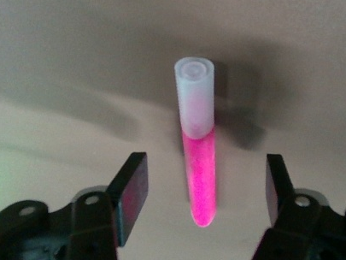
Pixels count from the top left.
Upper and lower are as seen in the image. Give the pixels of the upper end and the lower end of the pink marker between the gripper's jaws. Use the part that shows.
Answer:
(192, 57) and (204, 226)
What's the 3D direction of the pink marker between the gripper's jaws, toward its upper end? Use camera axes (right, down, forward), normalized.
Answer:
[-0.10, -0.61, -0.79]
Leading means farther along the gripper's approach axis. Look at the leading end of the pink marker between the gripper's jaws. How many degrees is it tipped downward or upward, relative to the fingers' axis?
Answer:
Downward by 55°
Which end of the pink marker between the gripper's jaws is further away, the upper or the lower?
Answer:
The lower end
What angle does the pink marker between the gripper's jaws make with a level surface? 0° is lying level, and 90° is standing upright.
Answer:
0°
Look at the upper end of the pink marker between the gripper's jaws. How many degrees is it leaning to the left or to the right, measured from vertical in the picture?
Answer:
To the left by 4°
